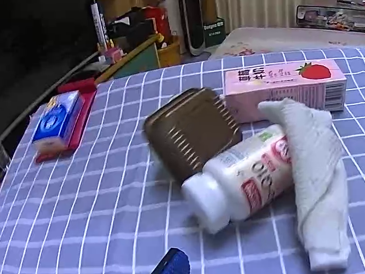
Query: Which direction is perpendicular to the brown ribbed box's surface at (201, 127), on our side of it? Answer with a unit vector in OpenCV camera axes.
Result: [0.32, -0.24, -0.92]
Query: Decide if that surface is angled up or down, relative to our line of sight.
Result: up
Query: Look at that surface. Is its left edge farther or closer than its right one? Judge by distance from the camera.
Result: closer
